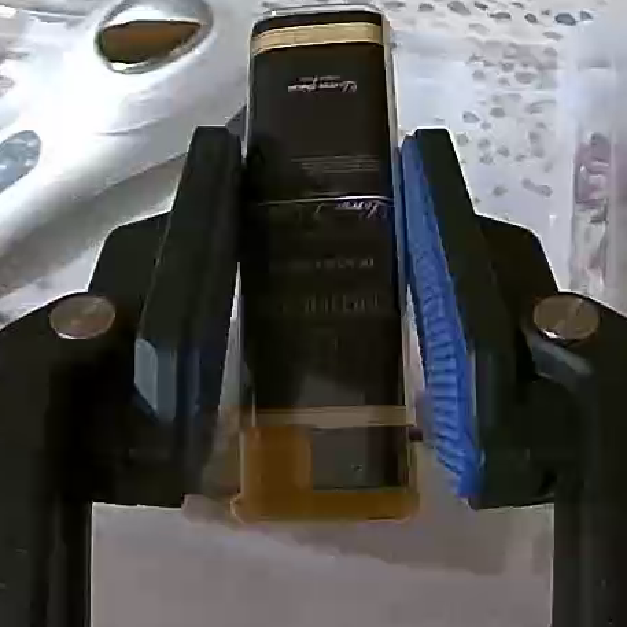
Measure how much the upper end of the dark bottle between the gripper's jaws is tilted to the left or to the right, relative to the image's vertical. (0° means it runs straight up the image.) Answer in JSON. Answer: {"direction": "left", "degrees": 1}
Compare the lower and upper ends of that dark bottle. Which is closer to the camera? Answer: the lower end
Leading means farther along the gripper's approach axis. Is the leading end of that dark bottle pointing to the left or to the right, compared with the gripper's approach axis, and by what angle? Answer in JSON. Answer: {"direction": "none", "degrees": 0}
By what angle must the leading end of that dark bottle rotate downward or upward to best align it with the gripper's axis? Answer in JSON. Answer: {"turn": "down", "degrees": 35}
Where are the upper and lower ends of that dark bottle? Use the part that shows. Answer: 319,7 and 324,522
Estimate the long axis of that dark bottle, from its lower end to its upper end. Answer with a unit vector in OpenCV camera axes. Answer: x=0.00, y=-0.96, z=0.28
